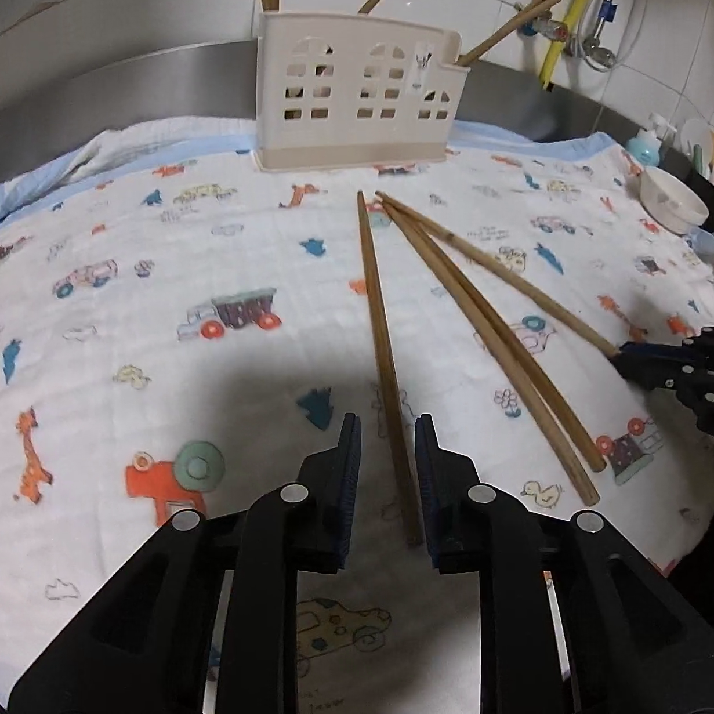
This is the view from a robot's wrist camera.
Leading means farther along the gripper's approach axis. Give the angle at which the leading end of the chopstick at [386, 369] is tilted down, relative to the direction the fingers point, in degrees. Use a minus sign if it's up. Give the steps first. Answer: Ends: upper [359, 191]; lower [414, 545]
Axis, lower to upper (right, down, forward): (-0.08, -0.82, 0.57)
Fingers: (0.07, -0.32, 0.94)
Result: -37
